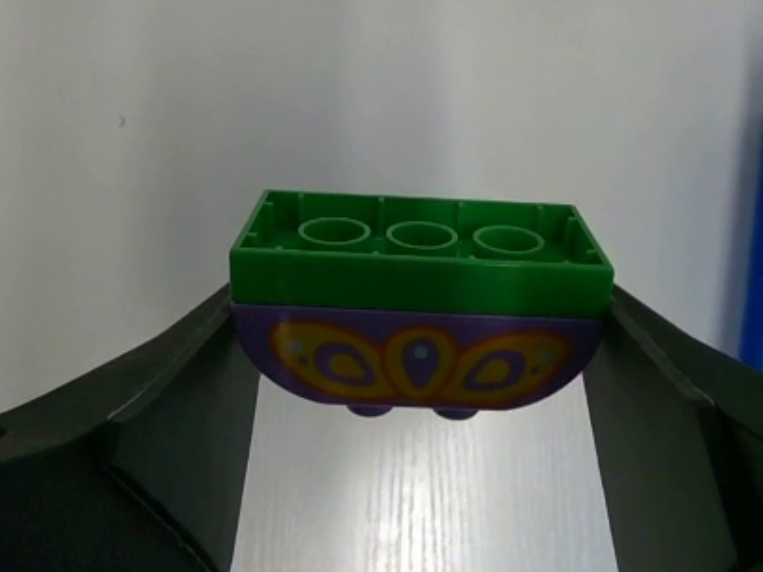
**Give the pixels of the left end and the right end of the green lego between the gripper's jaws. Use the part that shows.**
x=231, y=246 and x=612, y=261

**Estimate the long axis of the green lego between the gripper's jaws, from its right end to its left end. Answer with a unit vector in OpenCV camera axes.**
(-1.00, -0.04, 0.01)

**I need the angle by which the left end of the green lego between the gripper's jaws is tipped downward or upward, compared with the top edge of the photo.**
2 degrees upward

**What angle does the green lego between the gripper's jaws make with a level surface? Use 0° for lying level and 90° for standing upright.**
3 degrees

